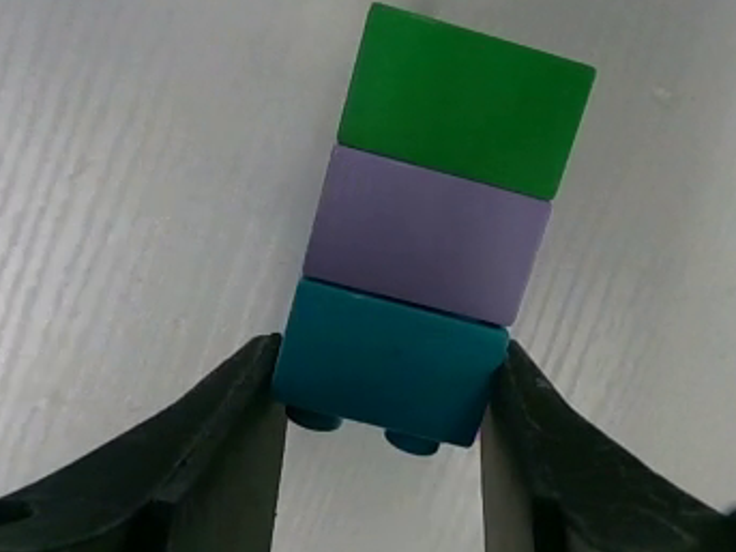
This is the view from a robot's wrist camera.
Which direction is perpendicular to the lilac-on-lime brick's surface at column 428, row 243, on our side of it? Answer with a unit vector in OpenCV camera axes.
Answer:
[0.00, 0.24, -0.97]
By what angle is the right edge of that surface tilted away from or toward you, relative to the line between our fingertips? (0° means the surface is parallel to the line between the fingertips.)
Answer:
Away from me by 3°.
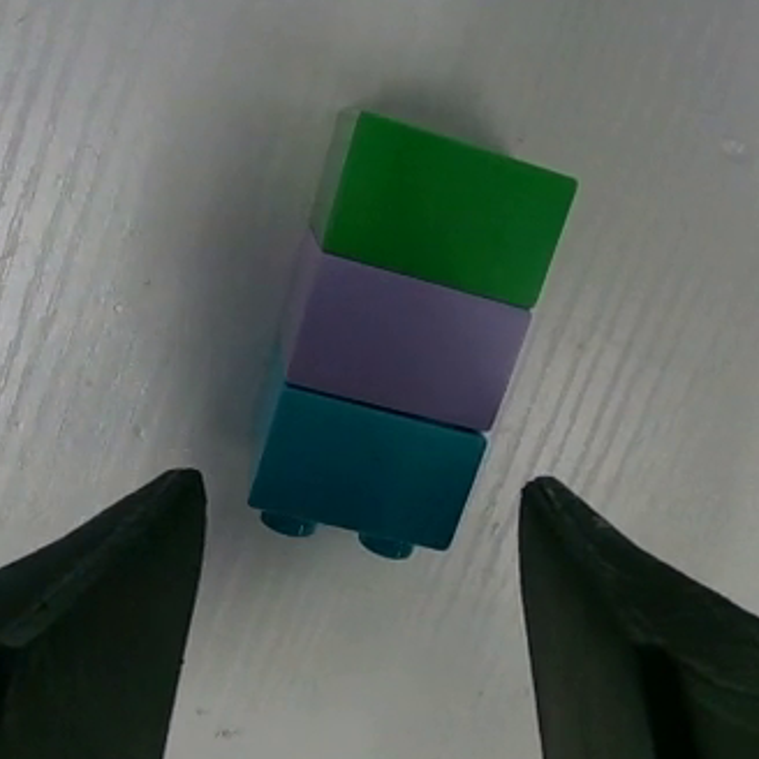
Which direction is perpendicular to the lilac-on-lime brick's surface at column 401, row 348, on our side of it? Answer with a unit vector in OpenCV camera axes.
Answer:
[0.13, 0.28, -0.95]
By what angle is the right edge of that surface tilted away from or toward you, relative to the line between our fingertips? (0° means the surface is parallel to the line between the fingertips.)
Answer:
Away from me by 8°.
